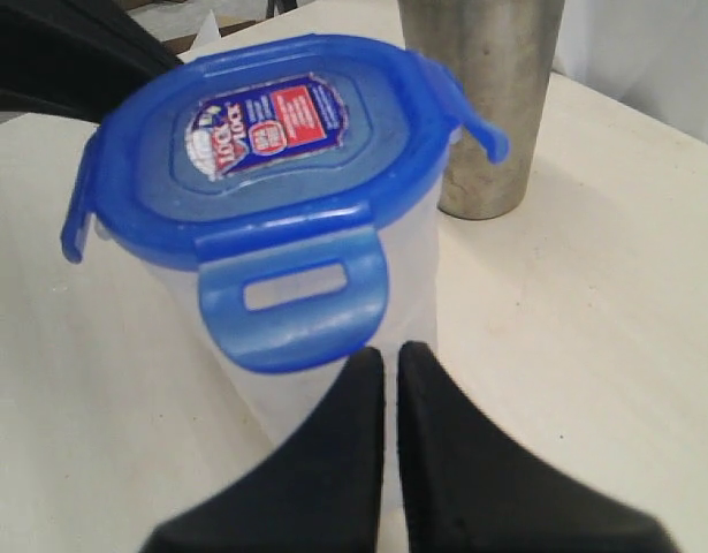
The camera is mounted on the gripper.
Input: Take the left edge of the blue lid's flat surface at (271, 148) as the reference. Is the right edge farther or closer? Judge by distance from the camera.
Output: closer
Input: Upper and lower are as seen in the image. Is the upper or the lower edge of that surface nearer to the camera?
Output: lower
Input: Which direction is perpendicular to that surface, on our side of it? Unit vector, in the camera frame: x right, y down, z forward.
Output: (-0.17, -0.63, -0.76)
